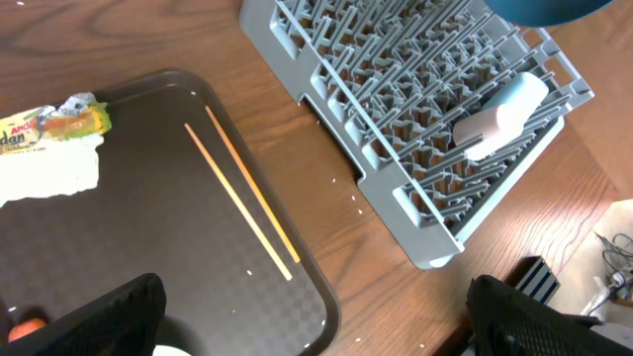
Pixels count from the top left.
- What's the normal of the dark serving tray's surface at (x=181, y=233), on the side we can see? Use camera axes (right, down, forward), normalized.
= x=0.33, y=-0.29, z=-0.90
